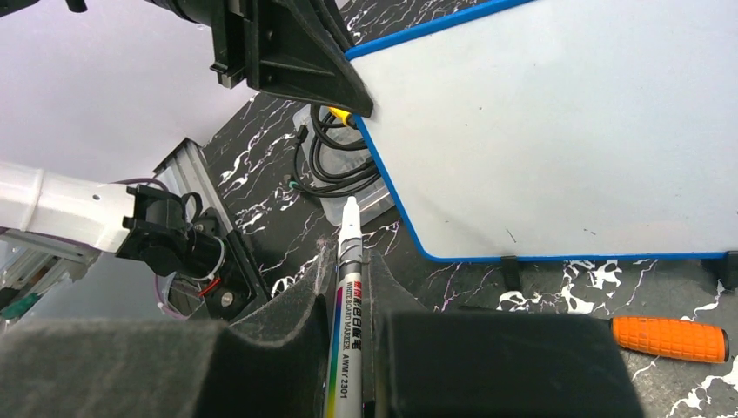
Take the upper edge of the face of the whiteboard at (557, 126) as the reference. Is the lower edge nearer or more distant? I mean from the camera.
More distant.
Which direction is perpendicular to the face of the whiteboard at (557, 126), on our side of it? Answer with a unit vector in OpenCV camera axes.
[-0.30, 0.69, -0.65]
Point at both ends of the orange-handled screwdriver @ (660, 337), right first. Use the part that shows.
(729, 348) and (603, 330)
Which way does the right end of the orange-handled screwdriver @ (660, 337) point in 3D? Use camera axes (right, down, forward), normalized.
[0.84, -0.01, -0.54]
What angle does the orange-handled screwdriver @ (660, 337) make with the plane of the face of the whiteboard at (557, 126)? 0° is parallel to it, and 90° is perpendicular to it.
5 degrees.
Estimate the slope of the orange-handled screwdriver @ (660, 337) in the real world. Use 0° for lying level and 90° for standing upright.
3 degrees.
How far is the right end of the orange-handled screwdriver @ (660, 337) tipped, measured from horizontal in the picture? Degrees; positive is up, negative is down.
-8
